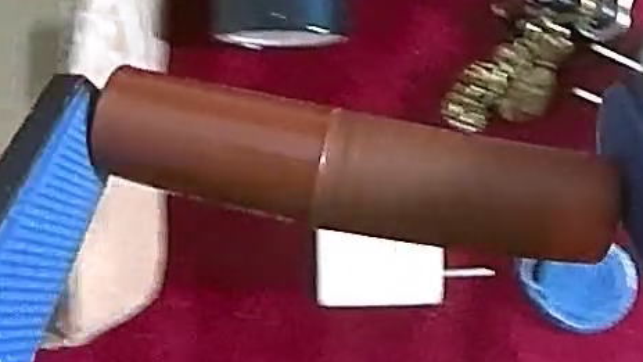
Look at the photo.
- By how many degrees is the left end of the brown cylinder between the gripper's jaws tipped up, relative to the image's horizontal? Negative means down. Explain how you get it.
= Ends: left column 92, row 118; right column 623, row 215
Result: 10
